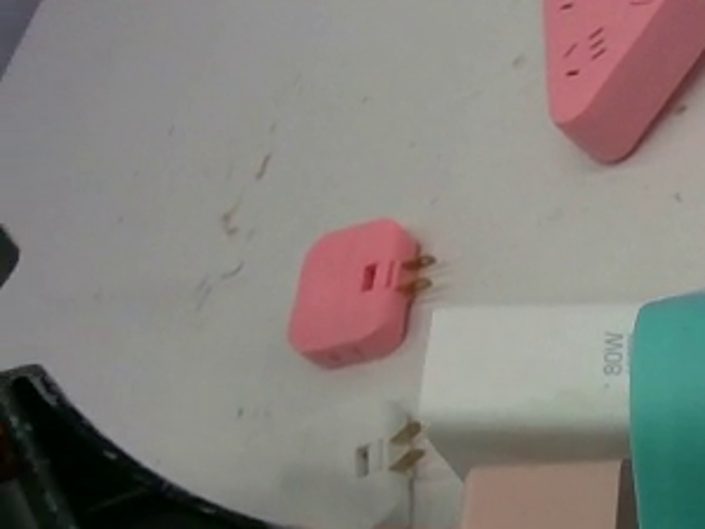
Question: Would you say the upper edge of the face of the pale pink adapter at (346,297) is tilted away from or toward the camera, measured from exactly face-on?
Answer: Away.

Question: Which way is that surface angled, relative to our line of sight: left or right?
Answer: Left.

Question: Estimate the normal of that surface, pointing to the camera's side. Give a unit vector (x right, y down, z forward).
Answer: [-0.63, -0.50, -0.59]

